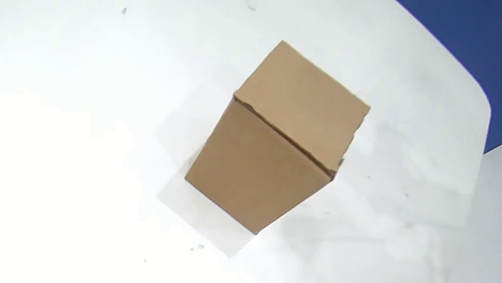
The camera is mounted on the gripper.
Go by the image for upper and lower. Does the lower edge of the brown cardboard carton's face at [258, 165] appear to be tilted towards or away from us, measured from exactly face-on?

Away

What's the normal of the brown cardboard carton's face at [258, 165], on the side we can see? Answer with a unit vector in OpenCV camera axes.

(-0.35, 0.51, -0.78)

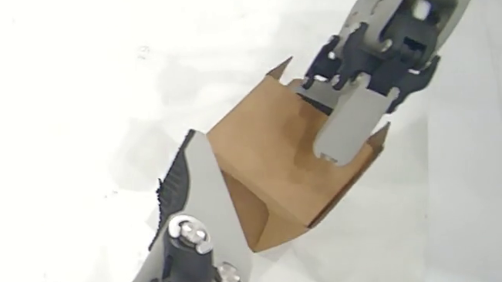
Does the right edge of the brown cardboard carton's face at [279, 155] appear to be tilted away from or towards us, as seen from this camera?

Away

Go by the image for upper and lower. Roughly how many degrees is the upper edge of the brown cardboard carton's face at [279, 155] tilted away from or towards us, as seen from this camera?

26 degrees away

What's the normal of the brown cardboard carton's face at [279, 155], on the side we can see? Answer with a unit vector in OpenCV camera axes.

(0.34, -0.43, -0.83)

